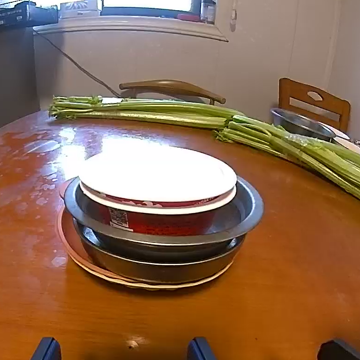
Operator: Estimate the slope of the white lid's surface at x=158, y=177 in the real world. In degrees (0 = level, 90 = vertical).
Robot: 5 degrees.
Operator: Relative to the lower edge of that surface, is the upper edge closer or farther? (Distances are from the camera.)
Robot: Farther.
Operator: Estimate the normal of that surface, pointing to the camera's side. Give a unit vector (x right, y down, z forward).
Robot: (0.09, -0.91, -0.41)
